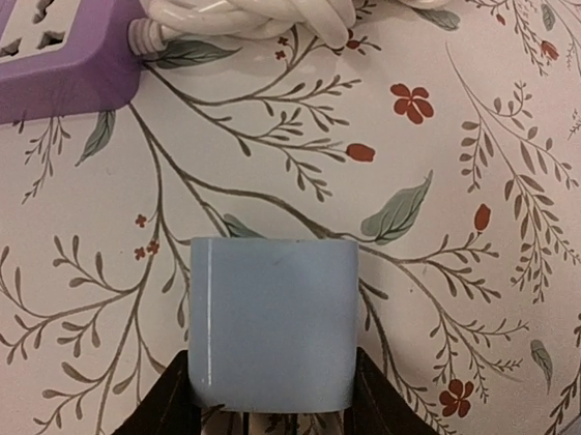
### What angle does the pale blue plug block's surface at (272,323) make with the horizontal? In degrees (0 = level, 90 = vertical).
1°

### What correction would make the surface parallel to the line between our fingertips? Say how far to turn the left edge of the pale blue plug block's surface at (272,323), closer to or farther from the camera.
turn it closer to the camera by 1°

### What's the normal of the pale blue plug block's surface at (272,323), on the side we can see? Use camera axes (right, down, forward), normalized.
x=0.03, y=-0.15, z=-0.99

